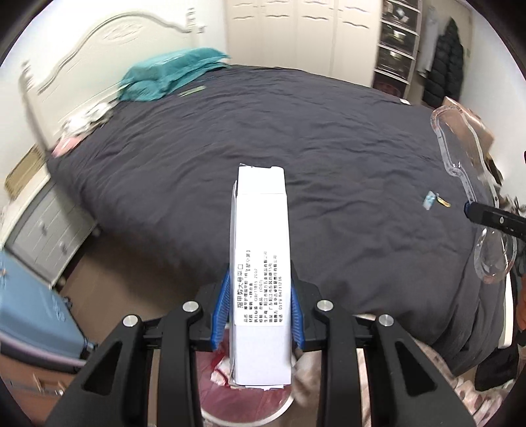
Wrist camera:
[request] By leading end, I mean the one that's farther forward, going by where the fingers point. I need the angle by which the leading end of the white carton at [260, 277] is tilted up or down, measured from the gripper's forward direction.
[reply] Up by 47°
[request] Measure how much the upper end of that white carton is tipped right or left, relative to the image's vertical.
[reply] 0°
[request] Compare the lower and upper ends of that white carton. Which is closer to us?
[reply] The lower end
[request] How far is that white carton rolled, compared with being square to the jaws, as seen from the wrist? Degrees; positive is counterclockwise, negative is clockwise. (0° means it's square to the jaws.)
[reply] 0
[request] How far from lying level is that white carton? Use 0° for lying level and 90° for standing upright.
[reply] 10°
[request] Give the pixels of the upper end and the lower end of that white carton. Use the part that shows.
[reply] [259, 165] and [260, 388]
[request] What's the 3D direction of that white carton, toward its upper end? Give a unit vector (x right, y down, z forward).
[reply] [-0.01, -0.87, 0.49]
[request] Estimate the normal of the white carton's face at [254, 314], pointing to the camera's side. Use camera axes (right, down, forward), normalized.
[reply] [-0.03, -0.49, -0.87]
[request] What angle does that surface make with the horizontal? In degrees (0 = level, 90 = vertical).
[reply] 10°
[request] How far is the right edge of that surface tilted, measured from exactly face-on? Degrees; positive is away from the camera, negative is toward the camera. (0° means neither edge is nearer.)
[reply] -4
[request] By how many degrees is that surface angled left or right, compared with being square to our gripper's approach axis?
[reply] Left by 4°
